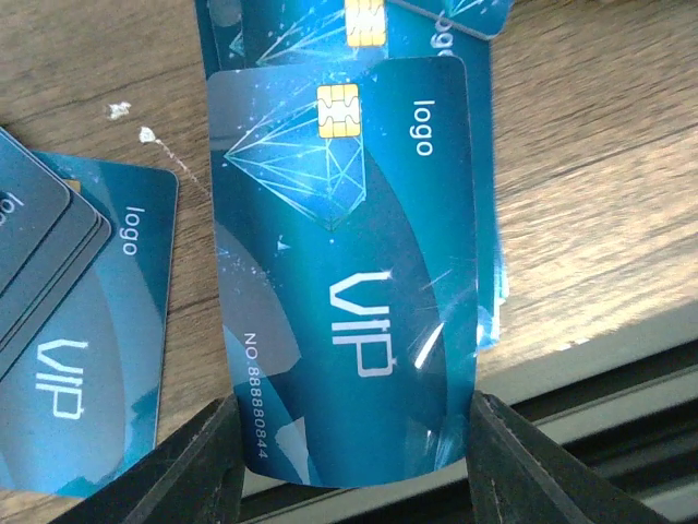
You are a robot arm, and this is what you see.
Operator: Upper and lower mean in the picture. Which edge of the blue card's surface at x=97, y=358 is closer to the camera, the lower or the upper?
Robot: Upper
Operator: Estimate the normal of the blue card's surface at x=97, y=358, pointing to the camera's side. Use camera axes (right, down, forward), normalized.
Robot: [0.00, 0.12, -0.99]
